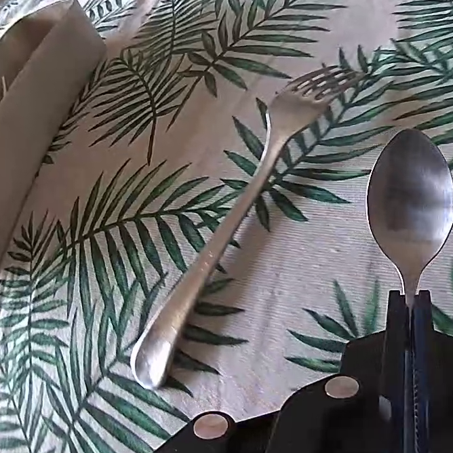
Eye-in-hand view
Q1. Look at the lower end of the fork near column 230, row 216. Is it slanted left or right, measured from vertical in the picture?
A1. Left.

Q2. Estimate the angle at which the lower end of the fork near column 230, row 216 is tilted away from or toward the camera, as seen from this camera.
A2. Toward by 6°.

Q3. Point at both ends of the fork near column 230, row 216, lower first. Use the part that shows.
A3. column 143, row 386 and column 337, row 56

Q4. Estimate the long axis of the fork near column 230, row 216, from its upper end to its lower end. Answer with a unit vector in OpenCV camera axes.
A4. [-0.52, 0.85, -0.07]

